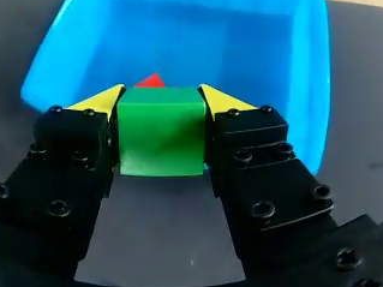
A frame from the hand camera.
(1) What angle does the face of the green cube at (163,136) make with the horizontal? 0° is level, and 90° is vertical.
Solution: 28°.
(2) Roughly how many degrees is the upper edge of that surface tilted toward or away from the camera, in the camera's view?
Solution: 19° toward the camera.
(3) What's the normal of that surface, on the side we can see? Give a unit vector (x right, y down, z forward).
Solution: [0.14, 0.35, -0.93]
